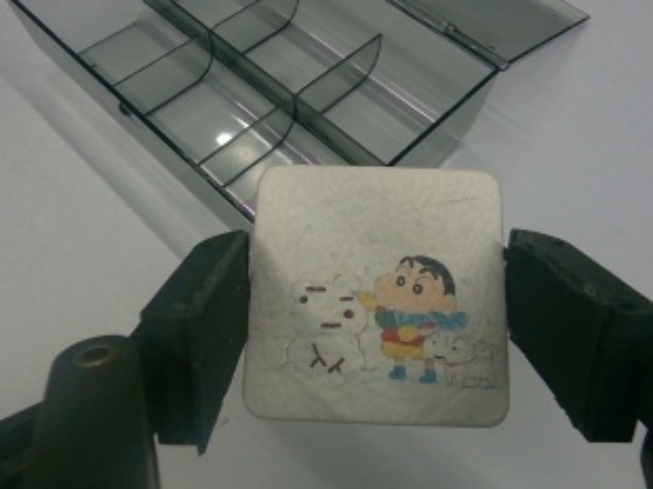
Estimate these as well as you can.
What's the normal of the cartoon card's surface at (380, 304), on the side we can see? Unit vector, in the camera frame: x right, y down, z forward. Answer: [-0.08, -0.25, -0.97]
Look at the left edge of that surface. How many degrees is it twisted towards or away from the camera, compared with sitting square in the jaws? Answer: 3° away
